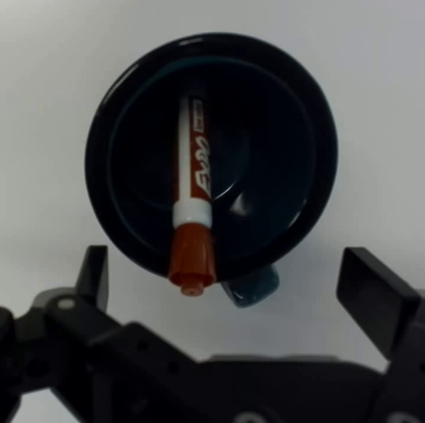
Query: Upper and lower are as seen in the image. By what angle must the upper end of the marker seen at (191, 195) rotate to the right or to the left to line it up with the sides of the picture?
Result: Turn it to the right by 2°
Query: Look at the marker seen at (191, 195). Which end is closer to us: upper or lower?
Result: The lower end
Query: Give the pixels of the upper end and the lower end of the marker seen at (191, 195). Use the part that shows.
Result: (188, 92) and (194, 296)
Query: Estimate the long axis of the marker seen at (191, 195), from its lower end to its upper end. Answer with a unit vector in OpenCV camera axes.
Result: x=-0.05, y=-0.86, z=0.51
